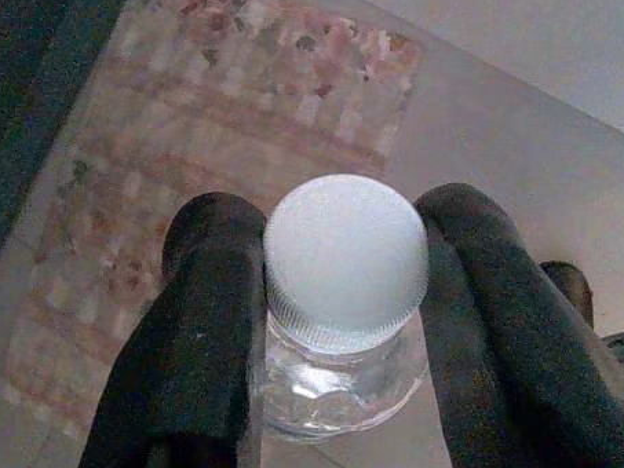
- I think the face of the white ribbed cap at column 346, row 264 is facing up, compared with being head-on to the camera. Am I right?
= yes
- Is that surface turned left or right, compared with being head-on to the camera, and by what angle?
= right by 8°
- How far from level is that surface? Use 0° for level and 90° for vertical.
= 24°
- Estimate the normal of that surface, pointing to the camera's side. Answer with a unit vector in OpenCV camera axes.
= (0.07, -0.25, -0.97)
